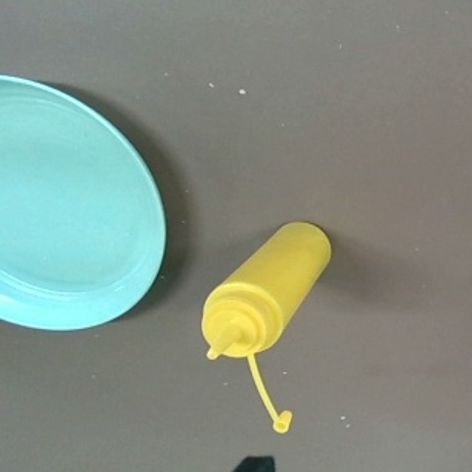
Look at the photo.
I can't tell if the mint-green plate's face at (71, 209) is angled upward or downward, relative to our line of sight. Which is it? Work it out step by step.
Normal (right, down, forward): [-0.37, 0.33, -0.87]
Result: Down.
